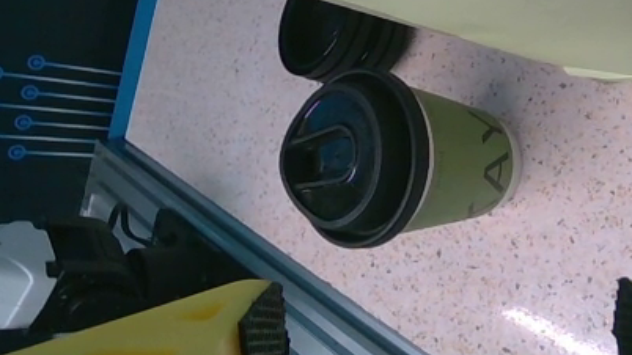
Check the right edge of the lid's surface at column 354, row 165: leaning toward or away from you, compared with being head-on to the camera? Toward me
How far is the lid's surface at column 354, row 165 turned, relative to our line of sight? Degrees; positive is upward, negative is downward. 3
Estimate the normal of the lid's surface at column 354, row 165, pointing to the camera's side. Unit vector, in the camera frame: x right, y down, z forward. x=-0.78, y=-0.03, z=-0.62
